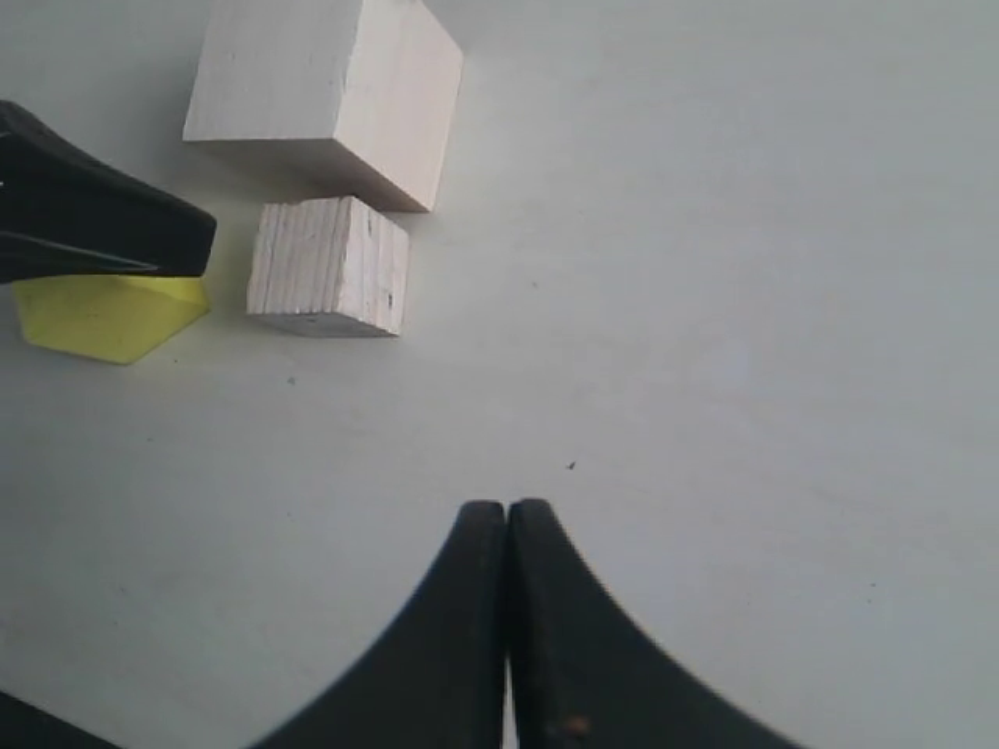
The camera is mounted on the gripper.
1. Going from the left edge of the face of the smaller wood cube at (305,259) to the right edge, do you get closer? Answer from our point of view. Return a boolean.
true
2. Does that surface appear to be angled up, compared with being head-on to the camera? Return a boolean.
true
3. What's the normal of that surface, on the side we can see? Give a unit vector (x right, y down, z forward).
(-0.40, -0.13, -0.91)
